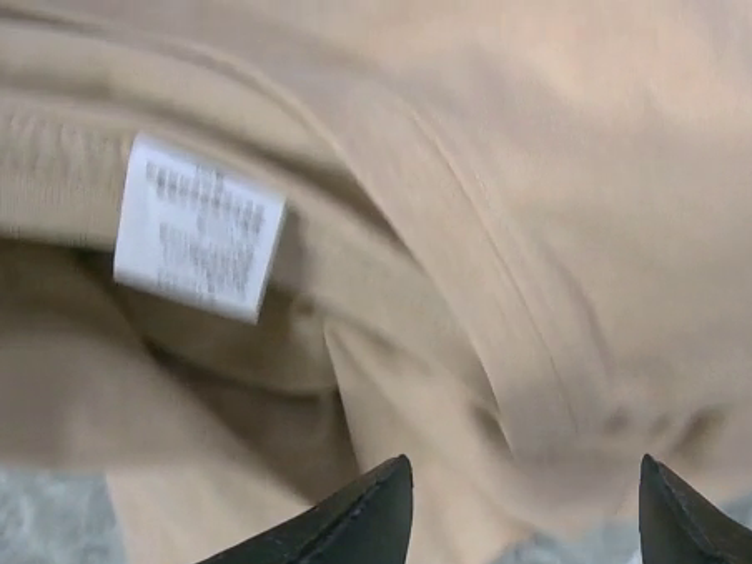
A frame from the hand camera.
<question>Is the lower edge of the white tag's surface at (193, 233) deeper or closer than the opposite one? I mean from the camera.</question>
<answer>Deeper.</answer>
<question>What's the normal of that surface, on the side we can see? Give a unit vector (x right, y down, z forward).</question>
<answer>[-0.04, 0.35, -0.94]</answer>
